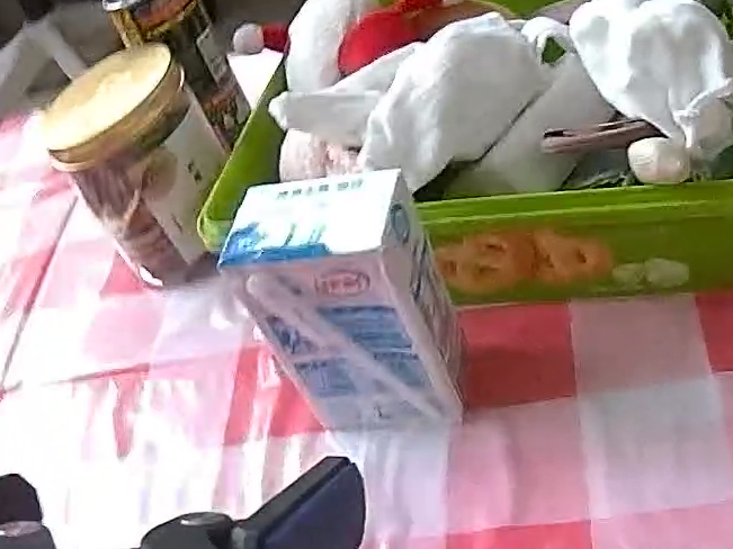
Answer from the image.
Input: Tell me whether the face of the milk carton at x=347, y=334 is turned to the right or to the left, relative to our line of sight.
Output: Left.
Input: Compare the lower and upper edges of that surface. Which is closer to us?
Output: Upper.
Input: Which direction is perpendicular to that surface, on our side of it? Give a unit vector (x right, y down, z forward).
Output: (-0.16, 0.73, -0.66)
